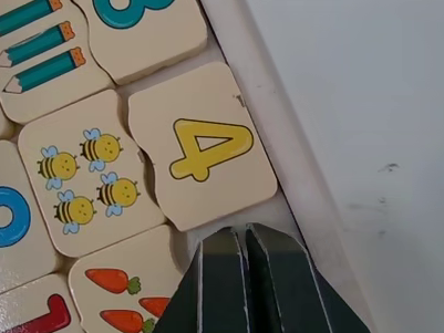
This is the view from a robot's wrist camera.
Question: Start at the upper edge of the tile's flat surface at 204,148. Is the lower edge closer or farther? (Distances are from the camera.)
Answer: Closer

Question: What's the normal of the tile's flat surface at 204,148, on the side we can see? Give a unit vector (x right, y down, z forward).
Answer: x=0.01, y=-0.13, z=-0.99

